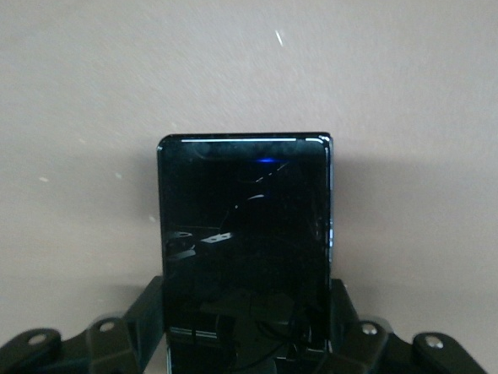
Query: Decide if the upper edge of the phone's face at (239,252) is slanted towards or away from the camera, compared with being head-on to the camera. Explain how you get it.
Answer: Normal (right, down, forward): x=-0.16, y=0.14, z=-0.98
Result: Towards the camera.
